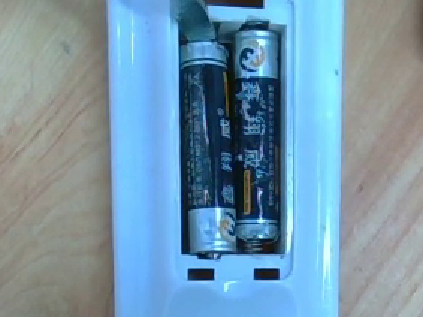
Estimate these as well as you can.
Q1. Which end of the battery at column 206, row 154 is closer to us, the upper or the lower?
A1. The lower end

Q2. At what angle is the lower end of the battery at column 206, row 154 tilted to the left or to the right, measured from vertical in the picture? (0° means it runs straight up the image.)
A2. To the right by 2°

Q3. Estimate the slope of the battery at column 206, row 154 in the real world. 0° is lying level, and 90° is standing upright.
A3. 0°

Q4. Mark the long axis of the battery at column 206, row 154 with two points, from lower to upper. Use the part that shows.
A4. column 210, row 258 and column 202, row 42

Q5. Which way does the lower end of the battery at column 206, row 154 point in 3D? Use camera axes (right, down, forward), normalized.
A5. [0.03, 0.99, -0.16]

